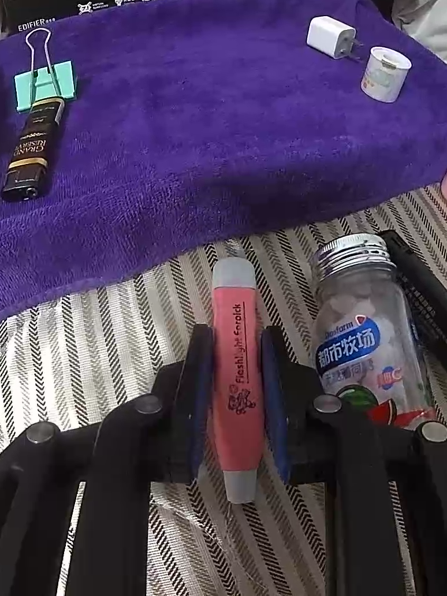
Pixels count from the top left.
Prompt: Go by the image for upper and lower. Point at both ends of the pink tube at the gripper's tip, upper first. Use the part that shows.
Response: column 232, row 258 and column 241, row 503

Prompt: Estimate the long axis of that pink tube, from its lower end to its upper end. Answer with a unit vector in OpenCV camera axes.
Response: (-0.02, -0.94, 0.34)

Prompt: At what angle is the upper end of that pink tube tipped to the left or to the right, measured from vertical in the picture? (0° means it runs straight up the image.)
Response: left by 2°

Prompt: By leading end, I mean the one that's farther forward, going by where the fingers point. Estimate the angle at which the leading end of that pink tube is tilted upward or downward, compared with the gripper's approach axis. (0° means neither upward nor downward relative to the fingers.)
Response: up by 46°

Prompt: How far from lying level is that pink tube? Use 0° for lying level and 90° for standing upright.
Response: 5°

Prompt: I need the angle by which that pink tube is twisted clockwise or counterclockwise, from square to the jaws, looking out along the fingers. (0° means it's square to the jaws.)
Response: CCW by 3°

